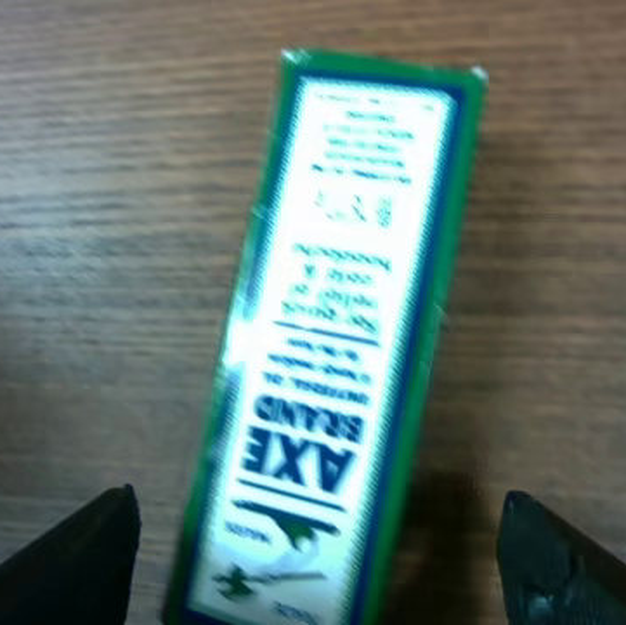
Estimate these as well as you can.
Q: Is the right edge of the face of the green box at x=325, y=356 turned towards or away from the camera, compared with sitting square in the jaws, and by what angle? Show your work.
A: Normal (right, down, forward): (-0.20, -0.10, -0.97)
Line between the fingertips: (1.00, 0.01, -0.01)
Result: 11° towards
